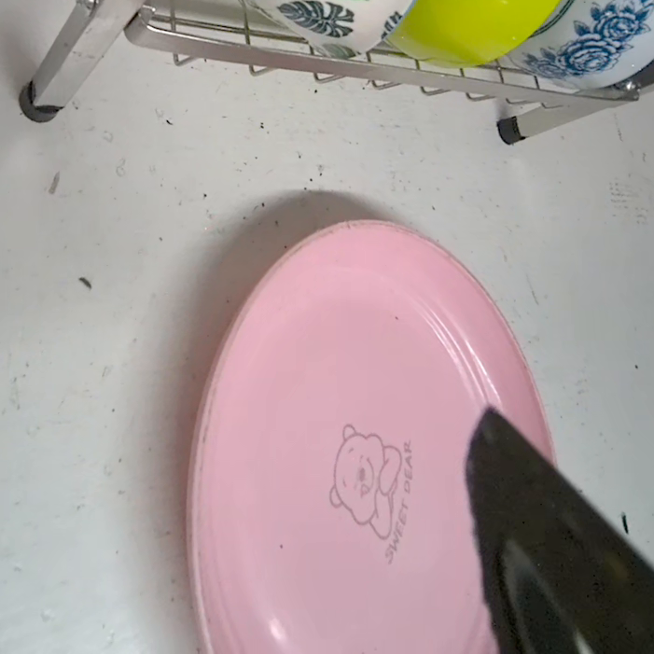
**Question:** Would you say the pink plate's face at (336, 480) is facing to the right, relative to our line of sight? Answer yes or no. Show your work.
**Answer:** Normal (right, down, forward): x=0.64, y=-0.04, z=-0.77
Result: Yes.

